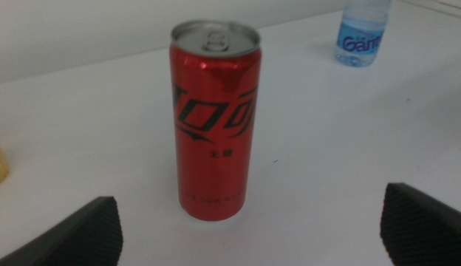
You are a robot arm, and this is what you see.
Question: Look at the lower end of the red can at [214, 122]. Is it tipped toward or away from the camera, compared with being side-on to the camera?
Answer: Away from the camera.

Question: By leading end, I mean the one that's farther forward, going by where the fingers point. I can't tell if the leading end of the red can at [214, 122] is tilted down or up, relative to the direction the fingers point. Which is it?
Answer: Down.

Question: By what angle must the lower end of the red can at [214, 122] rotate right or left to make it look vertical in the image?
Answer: Turn it 3 deg right.

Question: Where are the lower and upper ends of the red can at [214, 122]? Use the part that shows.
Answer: [209, 220] and [218, 21]

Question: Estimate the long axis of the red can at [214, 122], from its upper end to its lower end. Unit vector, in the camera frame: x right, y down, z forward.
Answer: (-0.07, 0.80, 0.60)

